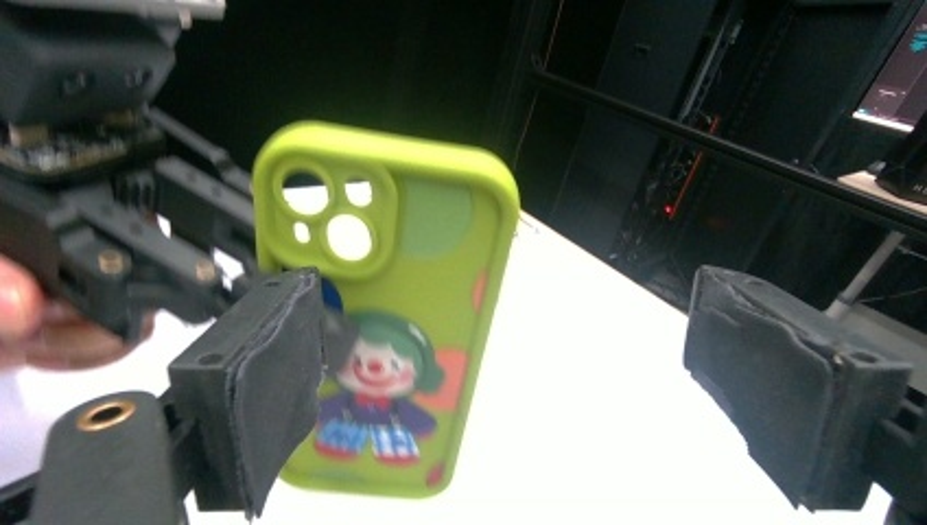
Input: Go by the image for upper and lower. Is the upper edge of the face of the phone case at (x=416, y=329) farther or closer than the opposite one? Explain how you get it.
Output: Normal (right, down, forward): [0.02, 0.49, -0.87]
Result: closer
